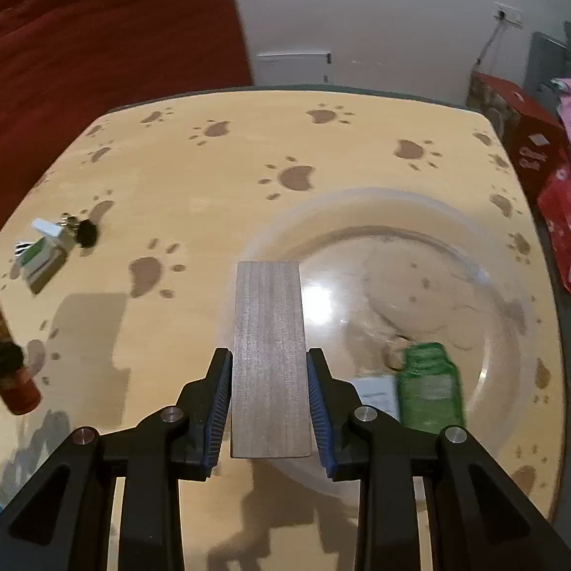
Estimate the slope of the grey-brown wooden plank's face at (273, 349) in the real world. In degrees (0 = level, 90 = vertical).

10°

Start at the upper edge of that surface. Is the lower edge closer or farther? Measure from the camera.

closer

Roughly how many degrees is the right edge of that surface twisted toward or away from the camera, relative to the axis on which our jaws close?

0°

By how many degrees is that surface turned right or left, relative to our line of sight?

0°

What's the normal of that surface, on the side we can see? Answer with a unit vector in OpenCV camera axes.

[0.04, -0.59, -0.81]

